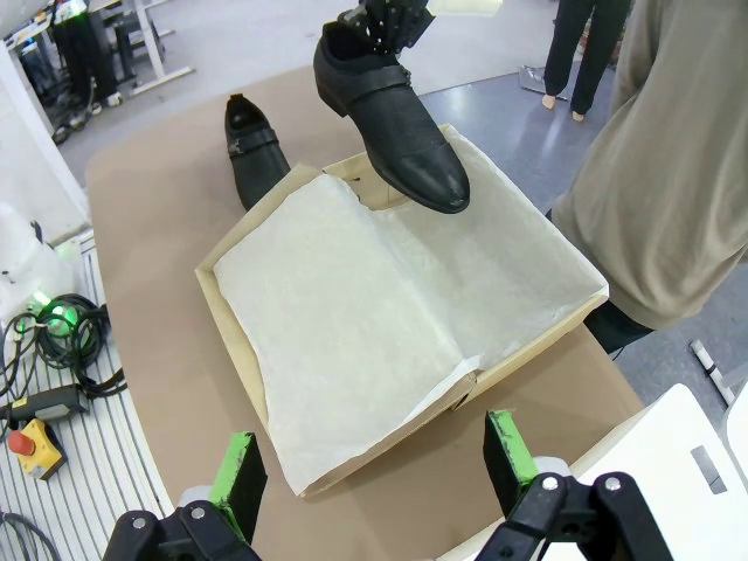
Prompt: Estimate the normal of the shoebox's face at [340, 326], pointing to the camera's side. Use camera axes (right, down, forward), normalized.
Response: [-0.48, -0.19, -0.86]

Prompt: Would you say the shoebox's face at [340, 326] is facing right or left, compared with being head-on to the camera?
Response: left

